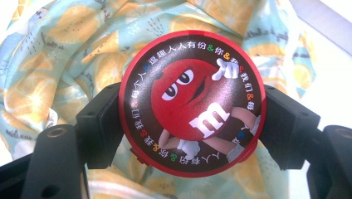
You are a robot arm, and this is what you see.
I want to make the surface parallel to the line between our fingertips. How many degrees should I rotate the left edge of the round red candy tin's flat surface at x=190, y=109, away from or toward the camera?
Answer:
turn it toward the camera by 1 degree
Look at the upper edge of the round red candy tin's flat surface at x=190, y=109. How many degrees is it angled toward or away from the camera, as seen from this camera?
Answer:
toward the camera by 5 degrees
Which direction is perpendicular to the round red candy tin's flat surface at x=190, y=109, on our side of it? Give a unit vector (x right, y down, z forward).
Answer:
[-0.02, 0.04, -1.00]
